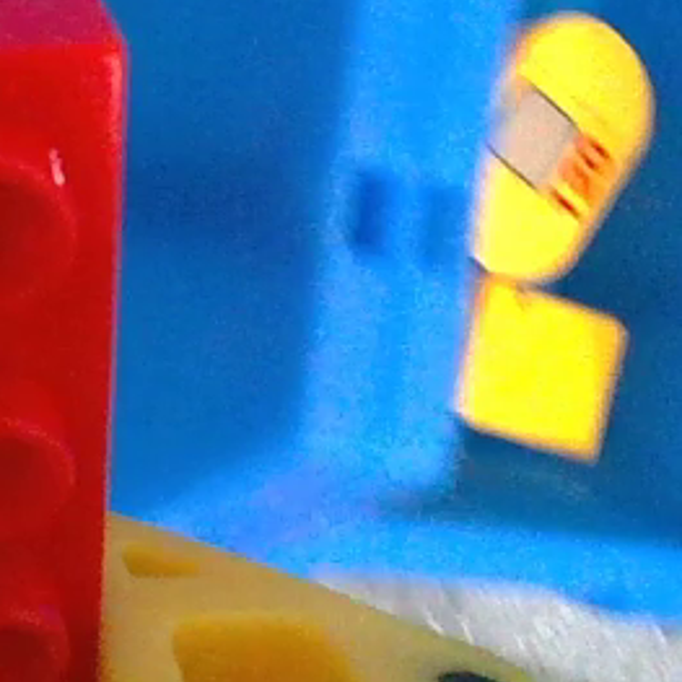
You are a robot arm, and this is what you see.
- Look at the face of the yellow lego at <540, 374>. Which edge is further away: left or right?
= right
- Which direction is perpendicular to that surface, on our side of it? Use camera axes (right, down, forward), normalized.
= x=0.60, y=0.12, z=-0.79
